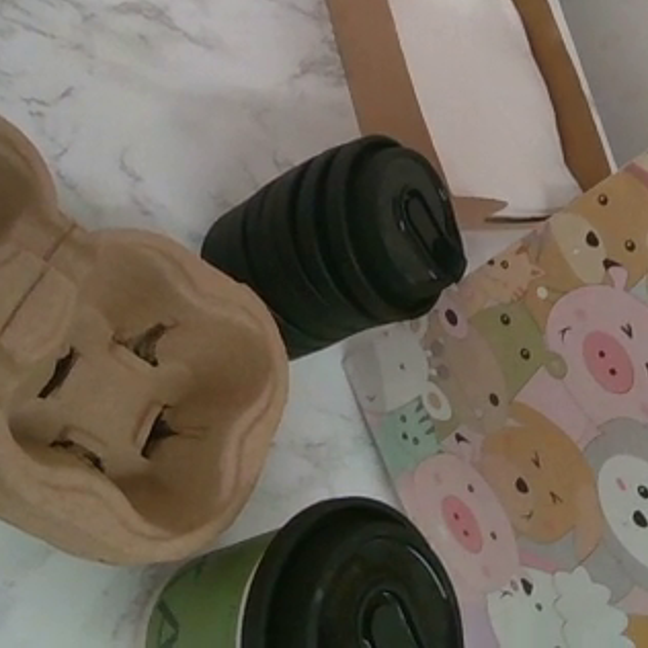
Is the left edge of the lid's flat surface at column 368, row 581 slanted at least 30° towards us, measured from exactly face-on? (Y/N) Y
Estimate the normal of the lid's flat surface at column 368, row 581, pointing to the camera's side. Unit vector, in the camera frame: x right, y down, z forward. [0.60, -0.31, -0.74]
